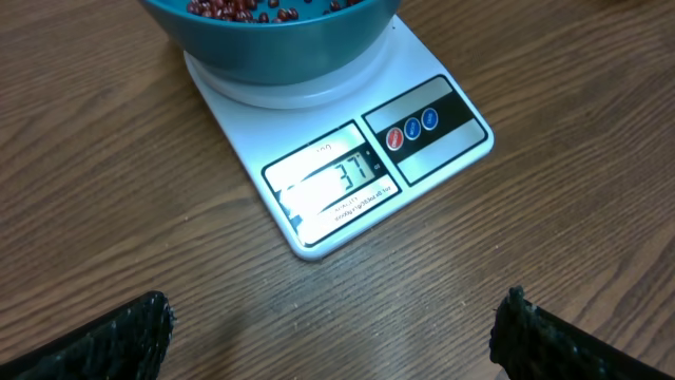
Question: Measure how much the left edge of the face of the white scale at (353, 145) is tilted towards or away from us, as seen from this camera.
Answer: 8 deg towards

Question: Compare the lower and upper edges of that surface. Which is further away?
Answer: Upper

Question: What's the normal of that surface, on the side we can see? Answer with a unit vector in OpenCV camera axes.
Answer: (0.08, -0.28, -0.96)

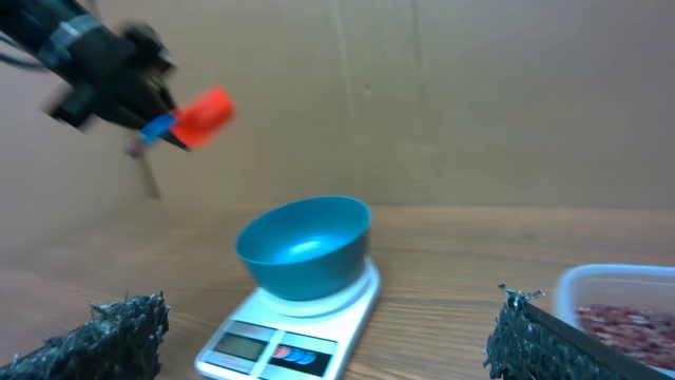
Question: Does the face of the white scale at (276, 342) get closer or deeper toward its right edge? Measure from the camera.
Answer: Closer

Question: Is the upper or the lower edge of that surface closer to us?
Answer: Lower

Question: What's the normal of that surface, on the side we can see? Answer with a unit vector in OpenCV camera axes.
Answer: (-0.23, -0.88, -0.43)

